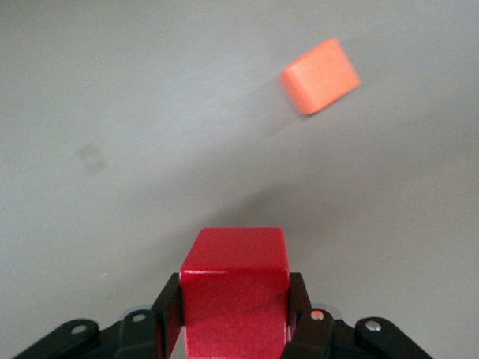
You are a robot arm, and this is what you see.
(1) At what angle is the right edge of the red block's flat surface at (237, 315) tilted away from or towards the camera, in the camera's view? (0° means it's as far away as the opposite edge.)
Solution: towards by 4 degrees
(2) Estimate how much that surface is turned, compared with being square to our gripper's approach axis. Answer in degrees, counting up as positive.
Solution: -3
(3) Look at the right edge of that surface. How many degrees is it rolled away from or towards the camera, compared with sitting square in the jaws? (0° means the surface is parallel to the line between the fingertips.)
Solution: 0 degrees
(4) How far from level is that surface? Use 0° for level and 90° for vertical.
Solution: 6 degrees
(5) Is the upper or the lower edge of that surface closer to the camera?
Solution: upper
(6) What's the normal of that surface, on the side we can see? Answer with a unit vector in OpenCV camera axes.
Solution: x=-0.06, y=0.16, z=-0.99
